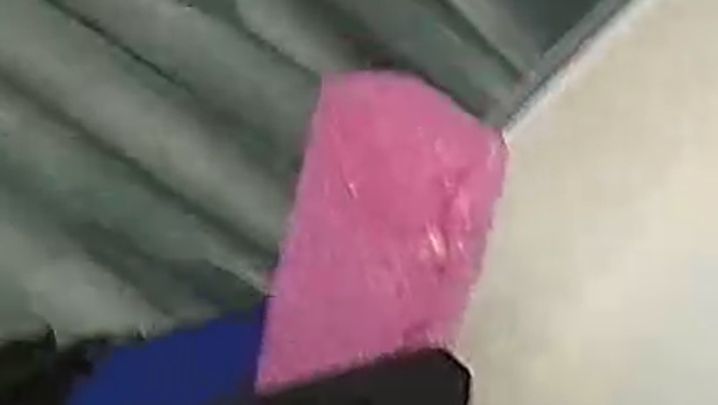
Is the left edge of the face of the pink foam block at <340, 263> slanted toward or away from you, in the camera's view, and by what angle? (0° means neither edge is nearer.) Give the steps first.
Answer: Normal (right, down, forward): [-0.82, 0.01, -0.57]
Result: Away by 56°.
